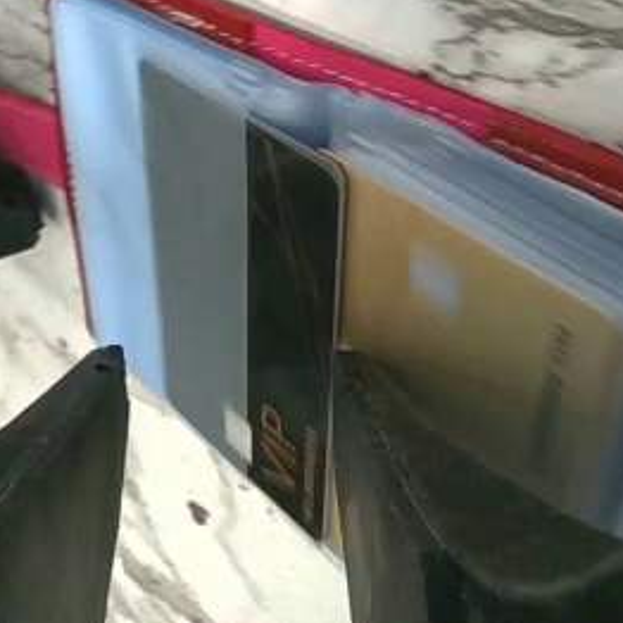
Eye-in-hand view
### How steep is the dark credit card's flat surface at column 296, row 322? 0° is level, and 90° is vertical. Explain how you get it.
Normal (right, down, forward): [-0.75, 0.39, -0.54]
Up: [-0.66, 0.46, -0.60]
Result: 7 degrees

